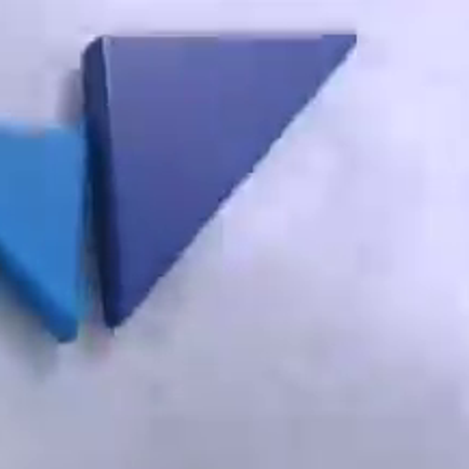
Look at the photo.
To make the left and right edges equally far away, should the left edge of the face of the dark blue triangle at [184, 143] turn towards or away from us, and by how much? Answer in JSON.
{"turn": "away", "degrees": 21}
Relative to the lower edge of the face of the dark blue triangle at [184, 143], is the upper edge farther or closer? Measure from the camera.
farther
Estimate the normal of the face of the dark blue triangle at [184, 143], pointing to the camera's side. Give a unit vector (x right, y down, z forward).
(0.39, -0.23, -0.89)
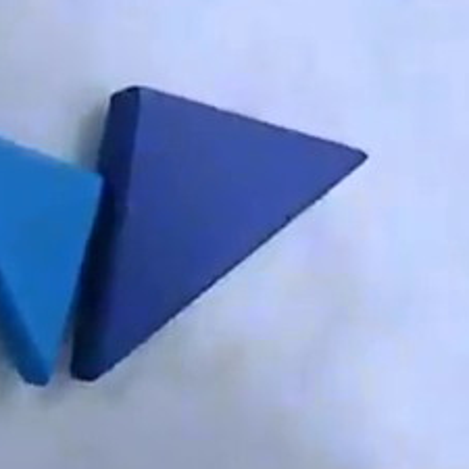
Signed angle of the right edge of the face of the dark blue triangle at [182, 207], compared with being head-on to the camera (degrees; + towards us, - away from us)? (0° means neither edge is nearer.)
-35
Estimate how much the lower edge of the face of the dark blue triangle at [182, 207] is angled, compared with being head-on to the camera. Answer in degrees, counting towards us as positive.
3
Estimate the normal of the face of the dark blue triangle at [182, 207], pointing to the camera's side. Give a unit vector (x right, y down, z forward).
(0.61, -0.02, -0.79)
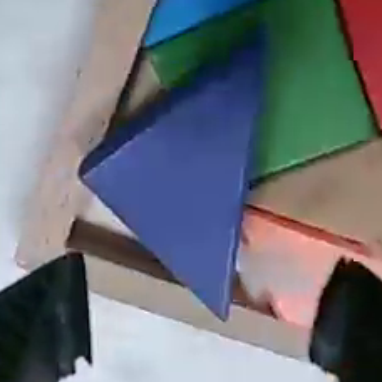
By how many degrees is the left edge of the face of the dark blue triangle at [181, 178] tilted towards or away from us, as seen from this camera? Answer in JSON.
{"direction": "towards", "degrees": 2}
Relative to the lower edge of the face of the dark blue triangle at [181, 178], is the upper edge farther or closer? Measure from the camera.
closer
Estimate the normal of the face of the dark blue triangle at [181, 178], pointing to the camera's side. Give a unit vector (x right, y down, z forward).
(0.05, 0.46, -0.89)
